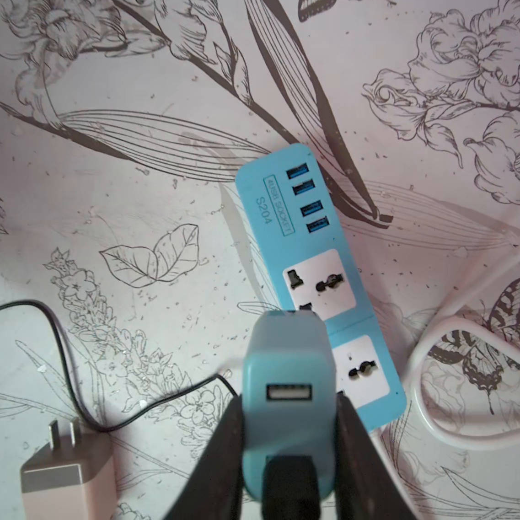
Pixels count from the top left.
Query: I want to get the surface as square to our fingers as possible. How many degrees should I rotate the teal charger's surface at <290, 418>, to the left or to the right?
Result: Turn it left by 2 degrees
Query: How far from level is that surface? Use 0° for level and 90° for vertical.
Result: 2 degrees
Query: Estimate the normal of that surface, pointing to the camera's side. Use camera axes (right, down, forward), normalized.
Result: (-0.07, -0.01, -1.00)
